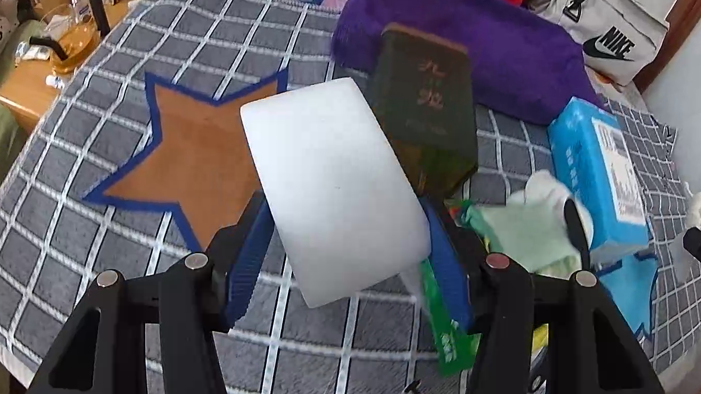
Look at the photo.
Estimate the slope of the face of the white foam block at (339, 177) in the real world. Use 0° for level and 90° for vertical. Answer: 10 degrees
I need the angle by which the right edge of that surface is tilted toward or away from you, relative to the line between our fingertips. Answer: Away by 5 degrees
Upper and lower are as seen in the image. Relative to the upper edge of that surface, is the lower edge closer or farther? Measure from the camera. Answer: Closer
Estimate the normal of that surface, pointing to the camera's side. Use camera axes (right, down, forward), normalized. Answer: x=0.11, y=-0.26, z=-0.96
